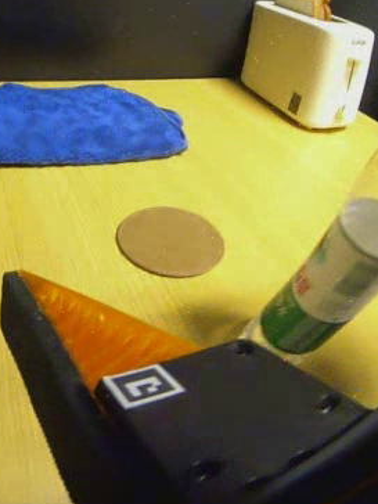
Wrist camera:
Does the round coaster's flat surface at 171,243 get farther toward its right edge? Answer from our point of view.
yes
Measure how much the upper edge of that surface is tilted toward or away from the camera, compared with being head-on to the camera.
46 degrees away
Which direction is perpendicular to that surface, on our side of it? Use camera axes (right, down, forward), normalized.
(0.32, -0.68, -0.66)
